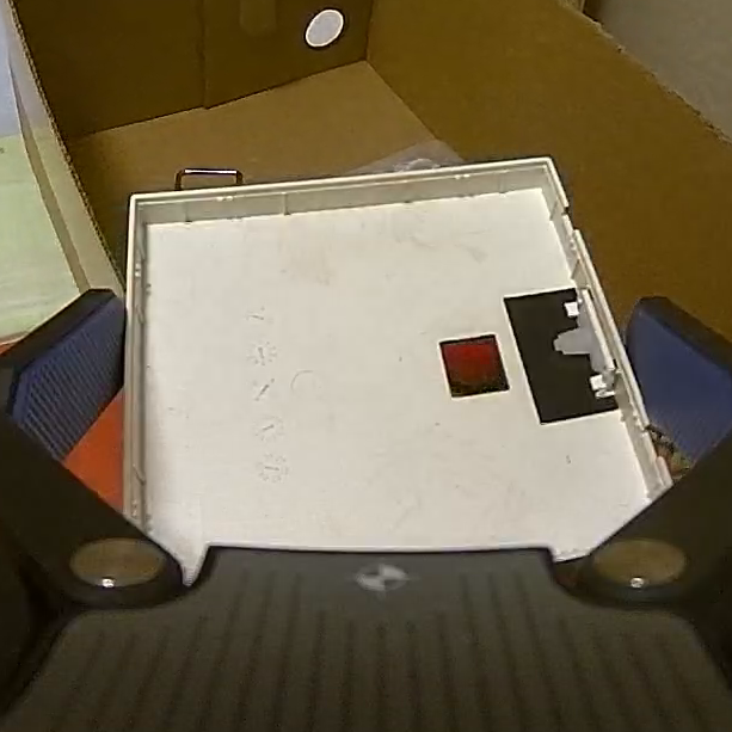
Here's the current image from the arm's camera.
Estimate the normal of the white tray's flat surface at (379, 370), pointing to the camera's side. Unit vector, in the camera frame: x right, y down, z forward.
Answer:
[-0.02, -0.47, -0.88]
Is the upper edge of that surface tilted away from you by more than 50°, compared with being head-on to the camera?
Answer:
No
